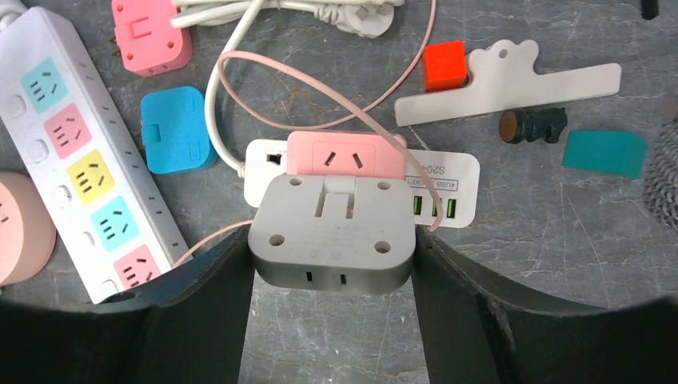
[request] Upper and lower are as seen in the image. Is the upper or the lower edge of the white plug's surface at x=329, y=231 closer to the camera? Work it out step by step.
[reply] Normal (right, down, forward): x=-0.03, y=-0.75, z=-0.66
Result: lower
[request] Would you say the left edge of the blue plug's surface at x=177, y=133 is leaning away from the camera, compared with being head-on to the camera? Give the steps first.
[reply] Normal (right, down, forward): x=-0.11, y=0.00, z=-0.99
Result: yes
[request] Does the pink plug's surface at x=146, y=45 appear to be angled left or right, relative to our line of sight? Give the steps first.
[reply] Normal (right, down, forward): x=-0.15, y=0.03, z=-0.99
Result: left
